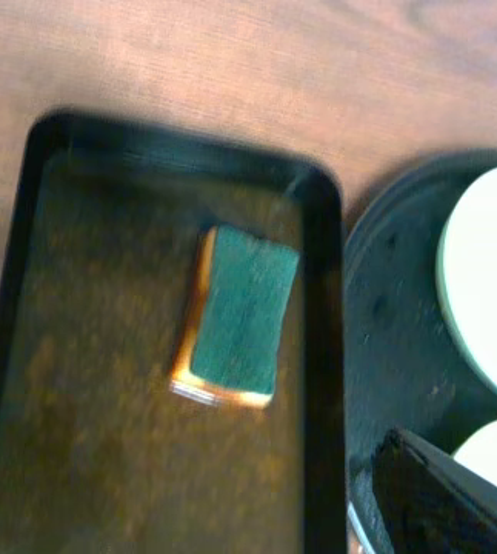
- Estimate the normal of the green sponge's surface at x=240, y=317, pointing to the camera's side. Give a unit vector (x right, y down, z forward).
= x=0.39, y=-0.25, z=-0.89
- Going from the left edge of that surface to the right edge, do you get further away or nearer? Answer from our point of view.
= Further away
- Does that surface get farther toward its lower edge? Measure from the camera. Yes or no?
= No
